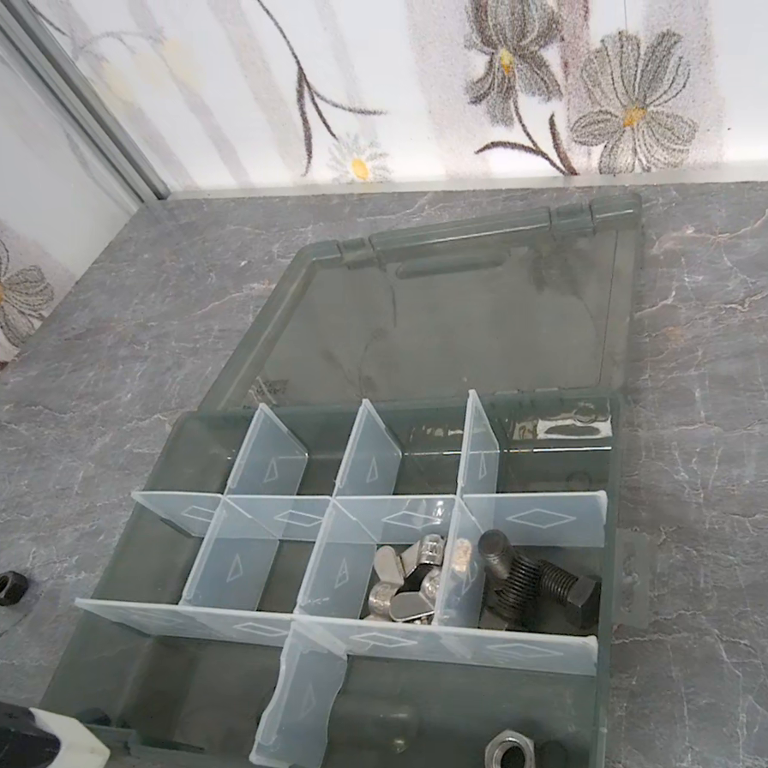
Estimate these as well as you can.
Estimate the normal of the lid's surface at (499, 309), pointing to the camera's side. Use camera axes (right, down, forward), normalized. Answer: x=-0.42, y=-0.61, z=-0.67
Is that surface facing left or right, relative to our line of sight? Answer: Left
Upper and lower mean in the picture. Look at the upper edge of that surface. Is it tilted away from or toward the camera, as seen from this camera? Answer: Away
